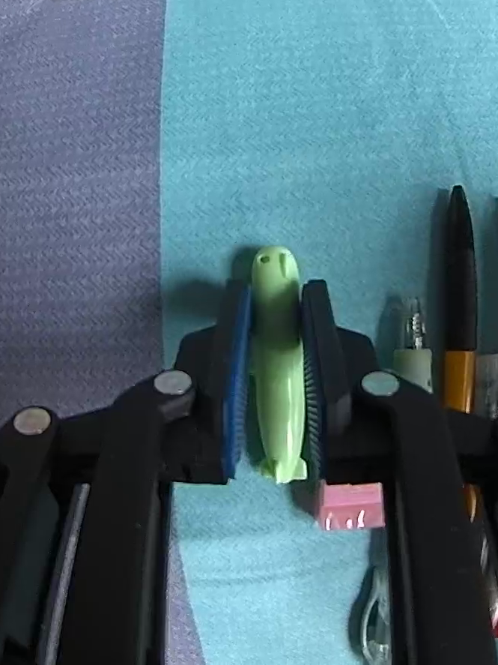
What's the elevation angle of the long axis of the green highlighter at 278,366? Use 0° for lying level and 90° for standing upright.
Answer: 1°
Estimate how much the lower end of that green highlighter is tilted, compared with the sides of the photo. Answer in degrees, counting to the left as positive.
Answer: -3
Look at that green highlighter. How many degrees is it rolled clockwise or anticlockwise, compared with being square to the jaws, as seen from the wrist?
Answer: anticlockwise by 3°
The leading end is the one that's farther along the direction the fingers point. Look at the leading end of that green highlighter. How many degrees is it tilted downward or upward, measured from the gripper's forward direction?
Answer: upward by 55°
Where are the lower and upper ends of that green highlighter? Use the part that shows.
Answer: 284,483 and 273,246
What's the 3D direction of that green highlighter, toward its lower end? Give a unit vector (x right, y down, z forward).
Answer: x=0.03, y=1.00, z=-0.01
